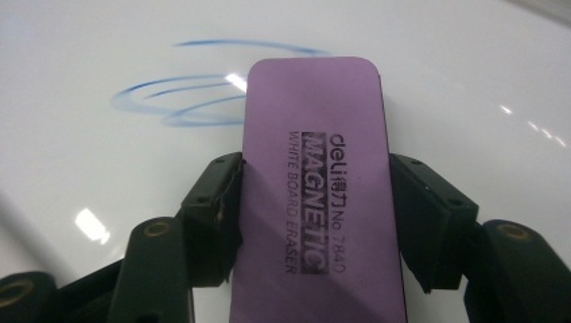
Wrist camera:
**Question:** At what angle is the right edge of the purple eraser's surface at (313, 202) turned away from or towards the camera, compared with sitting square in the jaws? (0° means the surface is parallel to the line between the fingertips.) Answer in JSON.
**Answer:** {"direction": "towards", "degrees": 3}

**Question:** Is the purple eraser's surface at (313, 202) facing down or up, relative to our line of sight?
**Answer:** up

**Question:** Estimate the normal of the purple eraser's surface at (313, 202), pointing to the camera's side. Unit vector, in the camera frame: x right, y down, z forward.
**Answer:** [-0.05, -0.30, -0.95]

